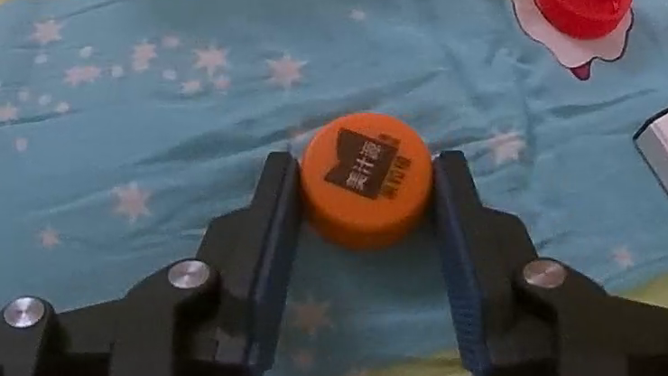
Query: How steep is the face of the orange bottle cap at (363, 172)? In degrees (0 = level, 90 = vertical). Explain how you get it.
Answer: Normal (right, down, forward): [-0.01, -0.39, -0.92]
Up: [0.02, -0.41, -0.91]
Result: 2°
